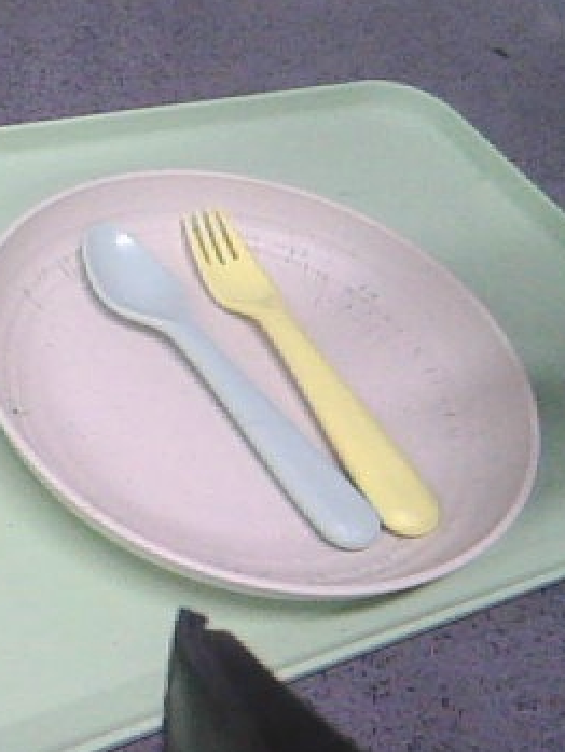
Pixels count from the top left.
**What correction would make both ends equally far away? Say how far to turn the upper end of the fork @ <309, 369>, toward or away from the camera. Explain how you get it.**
Ends: upper <192, 213>; lower <429, 531>
Axis, lower to upper (right, down, forward): x=-0.49, y=-0.70, z=0.53
Result: turn it 32 deg toward the camera

